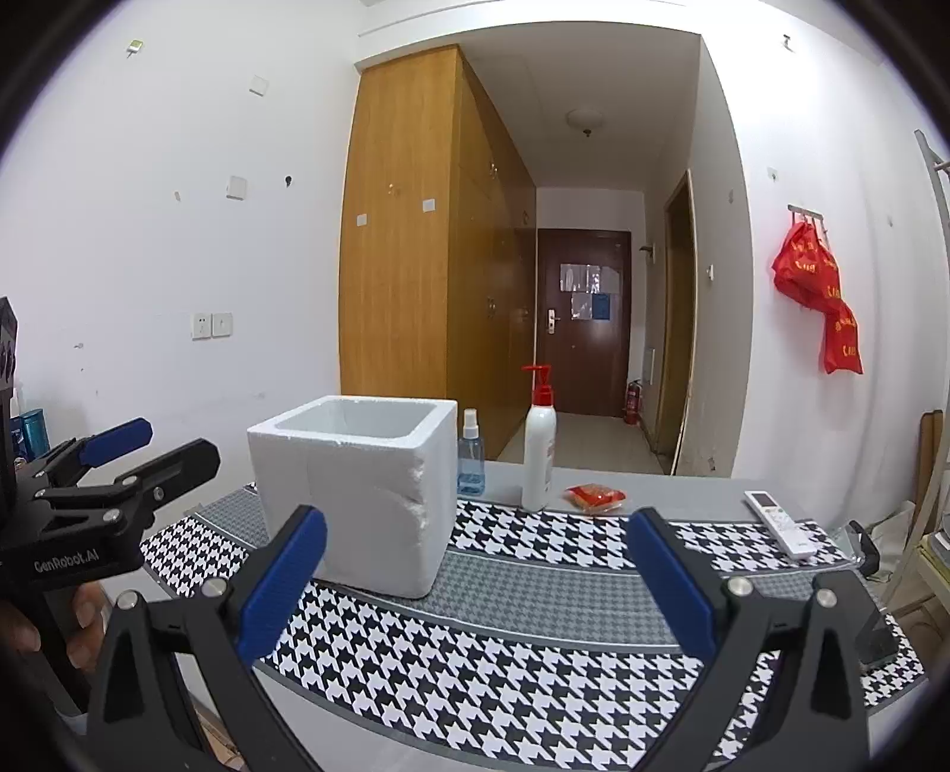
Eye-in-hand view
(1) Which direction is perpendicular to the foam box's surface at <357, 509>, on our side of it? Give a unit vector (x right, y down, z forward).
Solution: (-0.11, 0.17, -0.98)
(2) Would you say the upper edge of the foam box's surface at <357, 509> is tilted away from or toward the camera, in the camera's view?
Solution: toward the camera
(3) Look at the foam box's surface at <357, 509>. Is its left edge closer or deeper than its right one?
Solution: deeper
